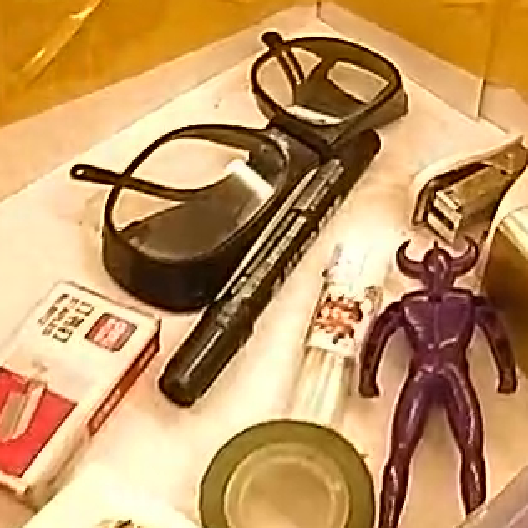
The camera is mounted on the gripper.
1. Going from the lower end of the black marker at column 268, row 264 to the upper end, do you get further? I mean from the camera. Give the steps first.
Ends: upper column 366, row 129; lower column 169, row 399
Axis, lower to upper (right, down, forward): x=0.48, y=-0.66, z=0.58
Result: Yes
